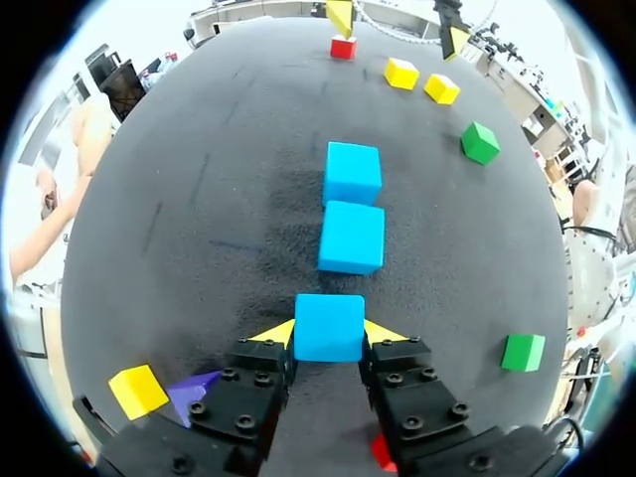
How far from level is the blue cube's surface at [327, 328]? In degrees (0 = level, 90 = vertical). 6 degrees
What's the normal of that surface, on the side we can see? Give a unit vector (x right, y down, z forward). x=-0.02, y=-0.39, z=-0.92
